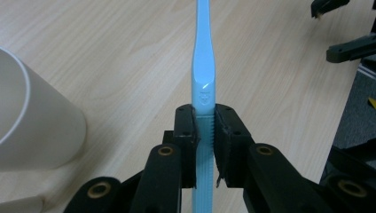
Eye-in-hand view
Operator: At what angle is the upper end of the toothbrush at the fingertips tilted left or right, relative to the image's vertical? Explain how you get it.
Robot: Ends: upper (203, 0); lower (204, 212)
Result: 0°
